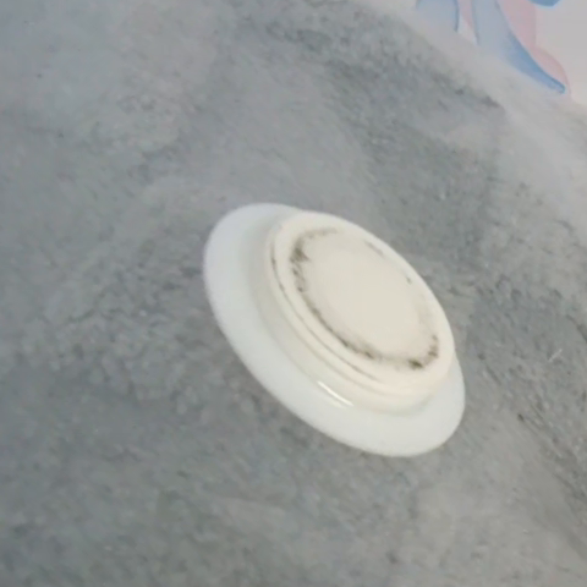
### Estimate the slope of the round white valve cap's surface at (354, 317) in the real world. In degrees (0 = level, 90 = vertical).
12°

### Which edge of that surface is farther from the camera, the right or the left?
right

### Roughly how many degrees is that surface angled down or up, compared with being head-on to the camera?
up by 43°

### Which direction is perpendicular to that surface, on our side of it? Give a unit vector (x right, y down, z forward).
(0.31, -0.66, -0.69)

